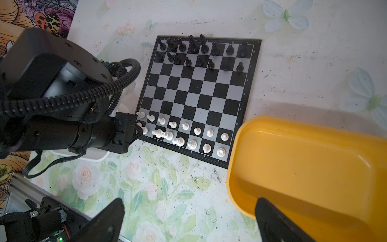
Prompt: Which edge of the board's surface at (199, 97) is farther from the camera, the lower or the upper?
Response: the upper edge

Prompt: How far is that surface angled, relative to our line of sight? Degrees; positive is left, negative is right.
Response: 14

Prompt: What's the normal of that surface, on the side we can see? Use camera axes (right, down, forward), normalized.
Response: x=-0.26, y=-0.20, z=-0.94

